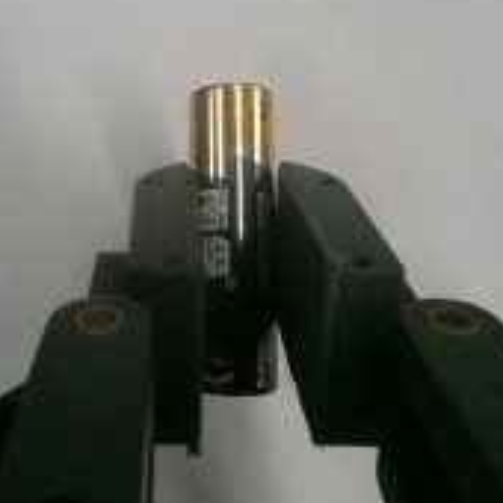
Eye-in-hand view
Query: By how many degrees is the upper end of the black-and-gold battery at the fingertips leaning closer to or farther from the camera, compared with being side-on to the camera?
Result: Closer to the camera by 2°.
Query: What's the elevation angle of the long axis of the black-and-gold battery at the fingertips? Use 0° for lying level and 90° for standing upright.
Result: 14°.
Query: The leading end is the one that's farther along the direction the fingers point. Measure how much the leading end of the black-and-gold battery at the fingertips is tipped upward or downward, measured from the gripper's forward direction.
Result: Upward by 70°.
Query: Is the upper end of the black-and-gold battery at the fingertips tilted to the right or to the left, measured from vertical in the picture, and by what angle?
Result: 0°.
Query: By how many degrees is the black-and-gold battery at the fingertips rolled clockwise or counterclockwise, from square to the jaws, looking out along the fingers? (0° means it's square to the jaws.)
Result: 0°.
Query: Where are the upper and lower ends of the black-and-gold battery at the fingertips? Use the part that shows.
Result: (240, 84) and (239, 395)
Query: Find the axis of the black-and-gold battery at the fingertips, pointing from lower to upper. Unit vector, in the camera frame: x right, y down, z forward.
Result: (0.01, -1.00, -0.06)
